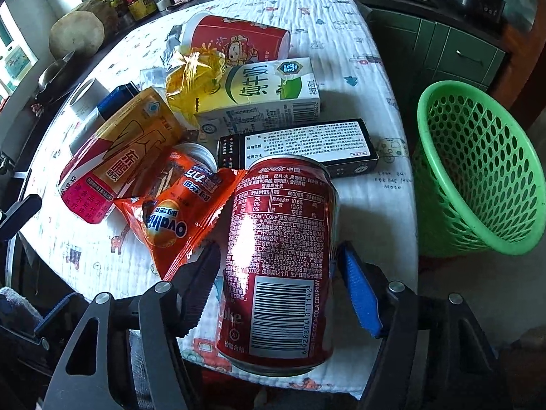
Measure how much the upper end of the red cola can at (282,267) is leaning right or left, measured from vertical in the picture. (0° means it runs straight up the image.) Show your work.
Ends: upper (289,154); lower (273,376)
Result: 4° right

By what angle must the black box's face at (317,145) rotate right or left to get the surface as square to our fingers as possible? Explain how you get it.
Normal (right, down, forward): (-0.18, -0.37, -0.91)
Fingers: (0.01, -0.33, 0.94)
Result: Turn it 13° right

